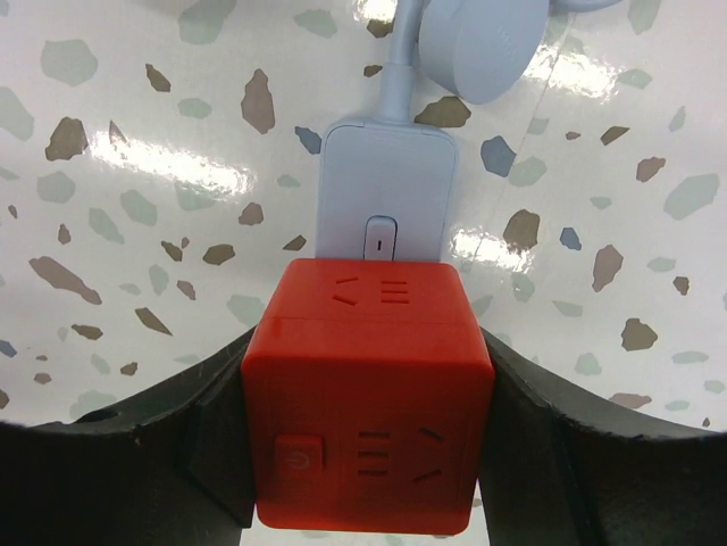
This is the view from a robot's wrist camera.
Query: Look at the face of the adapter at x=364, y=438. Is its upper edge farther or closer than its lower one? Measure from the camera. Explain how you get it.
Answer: Normal (right, down, forward): x=-0.03, y=0.33, z=-0.94
Result: closer
